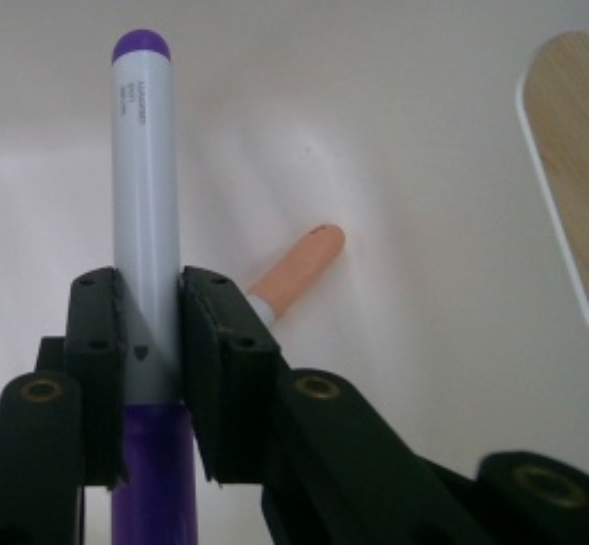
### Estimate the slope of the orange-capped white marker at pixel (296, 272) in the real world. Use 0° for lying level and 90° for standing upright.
1 degree

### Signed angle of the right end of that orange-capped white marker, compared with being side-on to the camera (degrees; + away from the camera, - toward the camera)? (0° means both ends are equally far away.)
24

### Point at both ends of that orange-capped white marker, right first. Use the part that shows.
(340, 228) and (254, 314)

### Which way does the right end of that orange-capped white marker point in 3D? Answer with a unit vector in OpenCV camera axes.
x=0.63, y=-0.67, z=0.39

